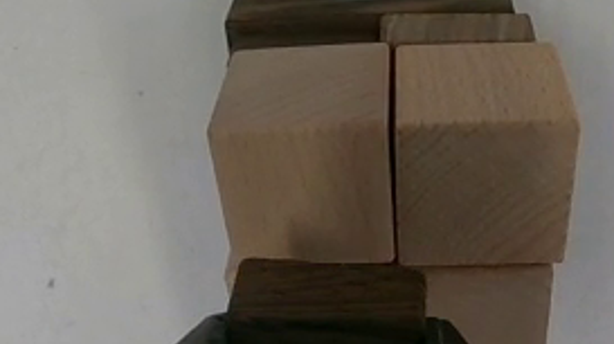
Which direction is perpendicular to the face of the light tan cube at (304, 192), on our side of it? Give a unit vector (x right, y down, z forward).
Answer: [-0.12, 0.48, -0.87]
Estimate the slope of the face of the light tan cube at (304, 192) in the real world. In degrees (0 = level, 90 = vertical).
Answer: 6°
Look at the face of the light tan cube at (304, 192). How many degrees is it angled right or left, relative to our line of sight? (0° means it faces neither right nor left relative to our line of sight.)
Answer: 8° left
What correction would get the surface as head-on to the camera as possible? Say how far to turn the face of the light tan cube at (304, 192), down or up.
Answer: Turn it 30° up
